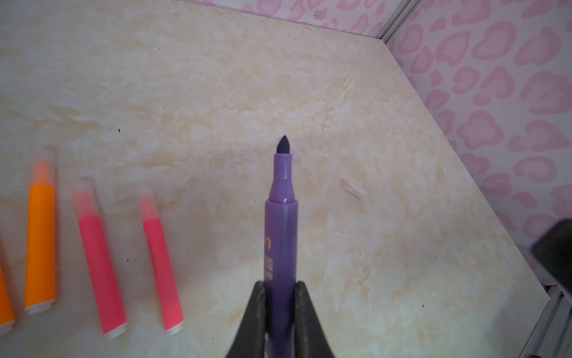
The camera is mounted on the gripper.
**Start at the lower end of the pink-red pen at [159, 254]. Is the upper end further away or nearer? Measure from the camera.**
Further away

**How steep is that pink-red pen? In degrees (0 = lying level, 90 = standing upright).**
2°

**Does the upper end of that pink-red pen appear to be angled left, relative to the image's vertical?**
Yes

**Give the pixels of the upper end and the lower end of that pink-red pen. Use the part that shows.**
[143, 184] and [177, 332]

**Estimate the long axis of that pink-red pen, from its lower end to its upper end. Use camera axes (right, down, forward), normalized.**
(-0.42, -0.87, 0.27)

